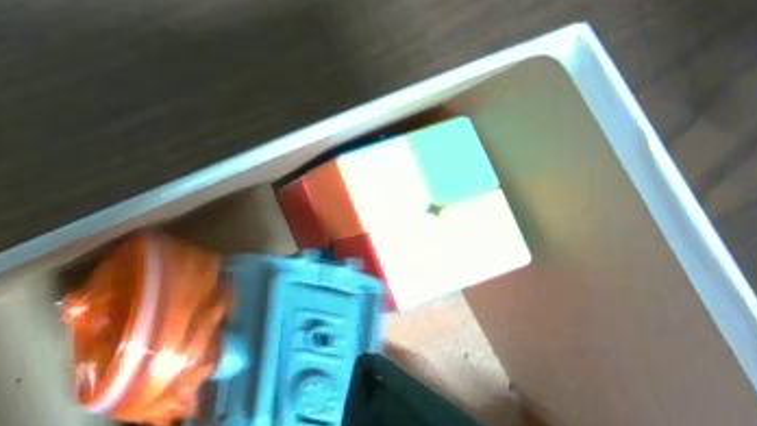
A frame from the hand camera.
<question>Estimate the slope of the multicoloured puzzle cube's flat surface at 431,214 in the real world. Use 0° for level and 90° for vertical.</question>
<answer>5 degrees</answer>
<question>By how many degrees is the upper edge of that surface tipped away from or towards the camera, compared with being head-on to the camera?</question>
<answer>Away from the camera by 8 degrees</answer>
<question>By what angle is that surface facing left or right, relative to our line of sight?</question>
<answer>Right by 31 degrees</answer>
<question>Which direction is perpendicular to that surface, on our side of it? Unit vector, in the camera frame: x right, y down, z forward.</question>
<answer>x=0.45, y=-0.12, z=-0.88</answer>
